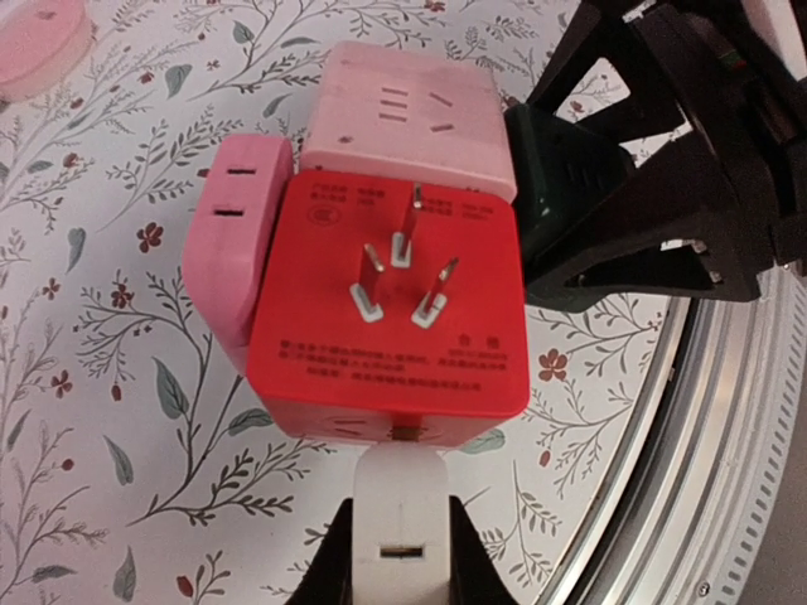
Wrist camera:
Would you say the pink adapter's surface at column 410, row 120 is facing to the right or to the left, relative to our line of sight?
right
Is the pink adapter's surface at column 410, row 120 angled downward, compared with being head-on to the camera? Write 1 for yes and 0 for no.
0
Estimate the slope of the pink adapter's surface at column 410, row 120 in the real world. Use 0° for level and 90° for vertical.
9 deg
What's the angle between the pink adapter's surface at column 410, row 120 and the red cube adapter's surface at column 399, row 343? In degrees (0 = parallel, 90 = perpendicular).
1 deg
